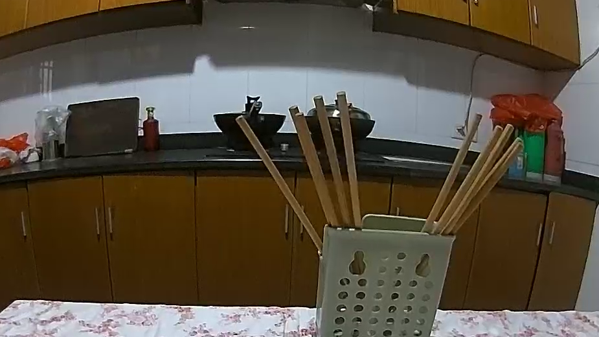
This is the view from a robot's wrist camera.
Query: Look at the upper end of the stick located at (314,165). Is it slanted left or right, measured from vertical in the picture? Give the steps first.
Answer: Ends: upper (294,106); lower (333,226)
Result: left
